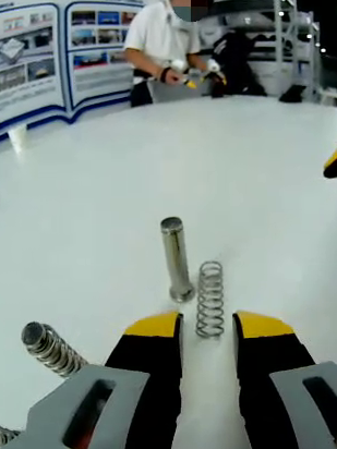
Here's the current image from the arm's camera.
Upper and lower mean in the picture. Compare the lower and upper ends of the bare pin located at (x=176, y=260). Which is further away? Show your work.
Ends: upper (x=170, y=217); lower (x=183, y=302)
Axis, lower to upper (right, down, forward): (-0.11, -0.79, -0.60)
Result: The lower end
